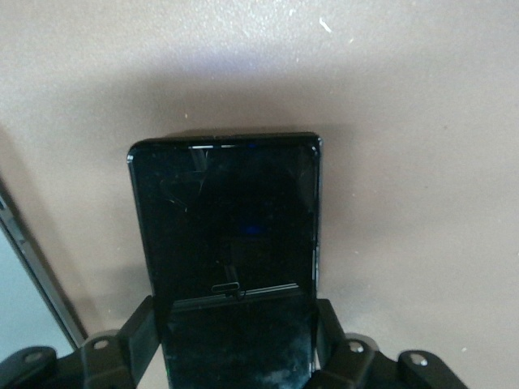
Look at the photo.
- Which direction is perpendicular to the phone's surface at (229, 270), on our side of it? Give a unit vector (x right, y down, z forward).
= [0.04, 0.32, -0.95]
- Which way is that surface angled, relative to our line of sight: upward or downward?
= Downward
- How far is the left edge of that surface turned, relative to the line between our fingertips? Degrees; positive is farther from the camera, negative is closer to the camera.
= -2
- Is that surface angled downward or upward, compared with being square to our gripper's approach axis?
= Downward
